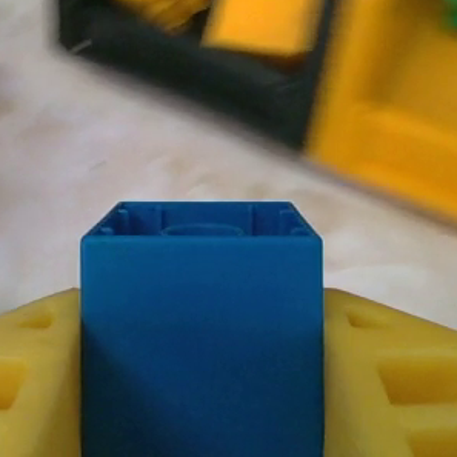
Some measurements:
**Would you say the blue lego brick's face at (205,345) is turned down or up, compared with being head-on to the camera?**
down

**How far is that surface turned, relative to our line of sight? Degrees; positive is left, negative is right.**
2

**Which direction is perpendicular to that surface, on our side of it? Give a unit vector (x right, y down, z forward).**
(0.00, 0.20, -0.98)

